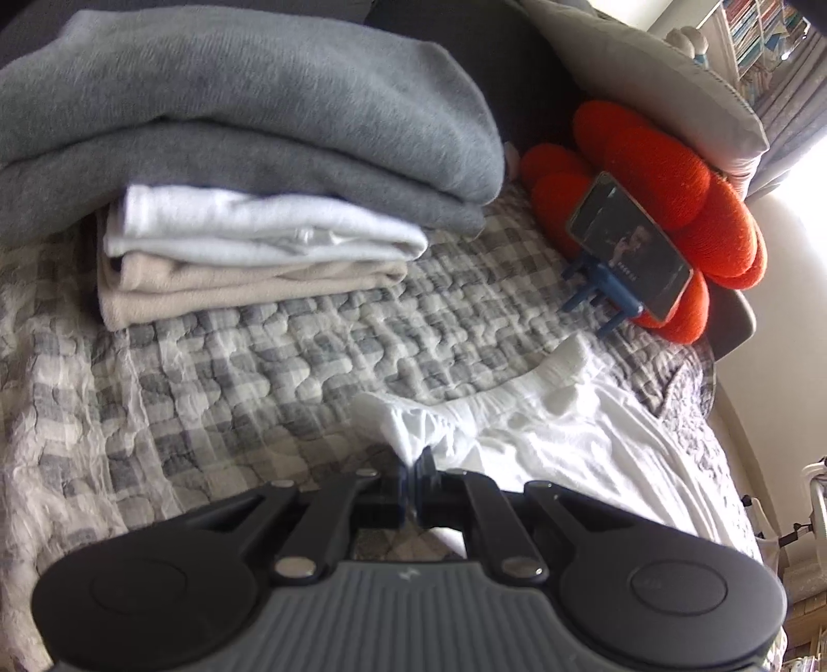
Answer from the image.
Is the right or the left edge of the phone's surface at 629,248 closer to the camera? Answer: the left edge
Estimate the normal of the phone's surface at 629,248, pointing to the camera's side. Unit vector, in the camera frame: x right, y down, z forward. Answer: x=0.09, y=0.28, z=-0.95
